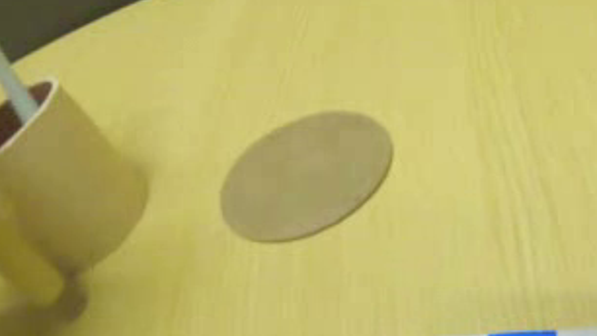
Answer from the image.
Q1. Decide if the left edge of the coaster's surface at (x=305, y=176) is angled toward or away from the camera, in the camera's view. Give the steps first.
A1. Normal (right, down, forward): x=-0.38, y=-0.70, z=-0.60
Result: Away from the camera

